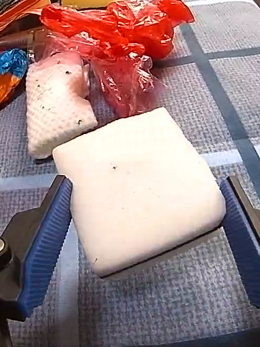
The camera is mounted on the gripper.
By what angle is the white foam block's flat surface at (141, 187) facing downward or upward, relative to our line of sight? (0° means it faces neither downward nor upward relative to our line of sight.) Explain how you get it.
Normal (right, down, forward): x=-0.15, y=-0.48, z=-0.87
Result: 26° upward
